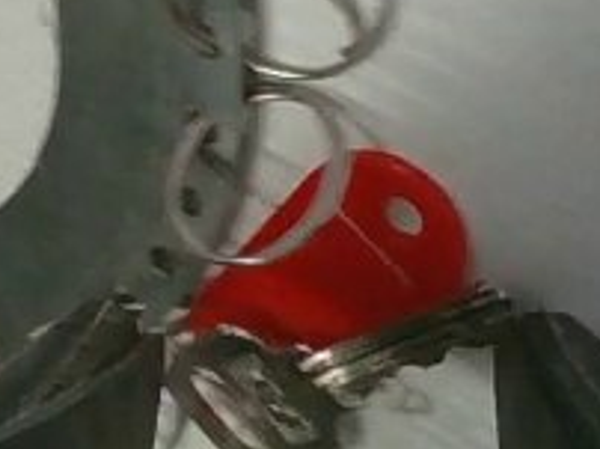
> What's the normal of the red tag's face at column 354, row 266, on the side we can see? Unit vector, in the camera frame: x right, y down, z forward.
[-0.49, 0.43, -0.76]
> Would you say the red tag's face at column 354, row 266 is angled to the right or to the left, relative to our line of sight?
left
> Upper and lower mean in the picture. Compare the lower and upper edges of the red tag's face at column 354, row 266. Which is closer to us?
upper
